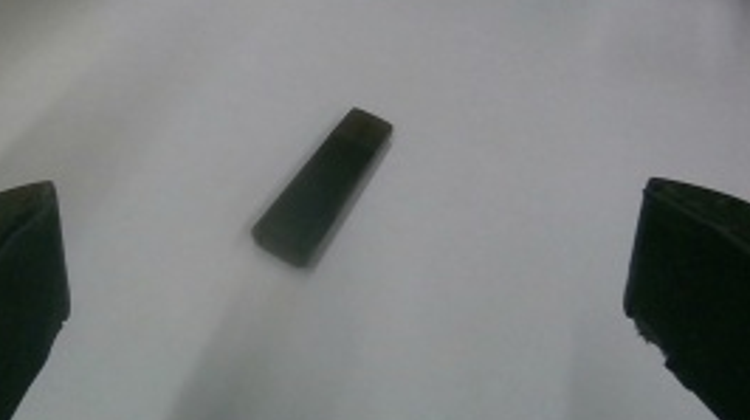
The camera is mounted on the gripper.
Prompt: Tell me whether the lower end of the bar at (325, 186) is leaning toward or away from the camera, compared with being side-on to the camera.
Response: Toward the camera

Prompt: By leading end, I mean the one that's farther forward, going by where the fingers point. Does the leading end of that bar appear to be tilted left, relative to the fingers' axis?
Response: No

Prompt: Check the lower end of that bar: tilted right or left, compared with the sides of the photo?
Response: Left

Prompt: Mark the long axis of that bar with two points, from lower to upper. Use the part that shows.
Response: (272, 257) and (379, 115)

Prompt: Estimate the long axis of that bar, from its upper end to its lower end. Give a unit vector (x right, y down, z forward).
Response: [-0.45, 0.68, -0.58]

